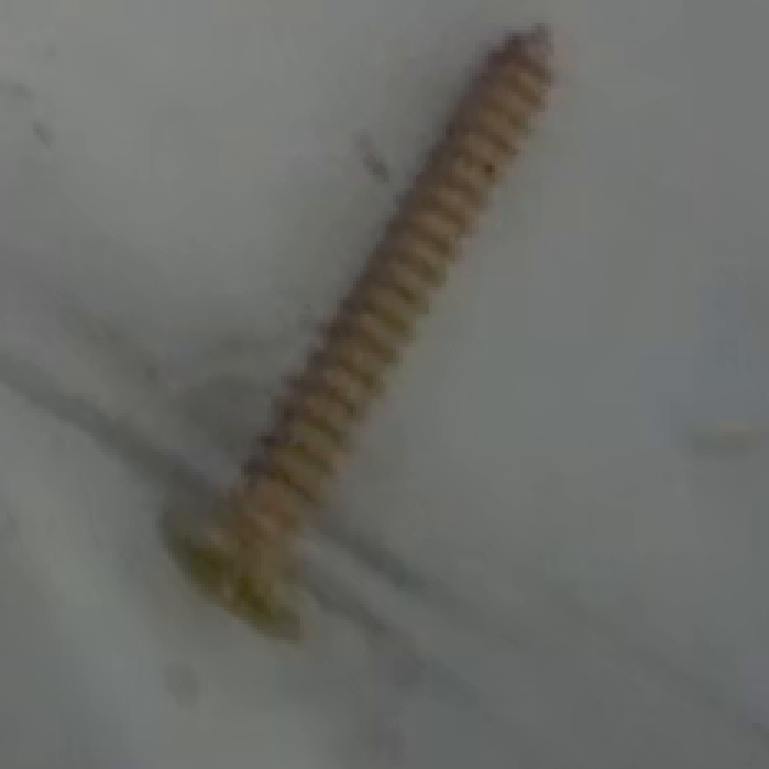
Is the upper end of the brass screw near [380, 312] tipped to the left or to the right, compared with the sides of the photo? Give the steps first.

Ends: upper [544, 28]; lower [212, 601]
Result: right

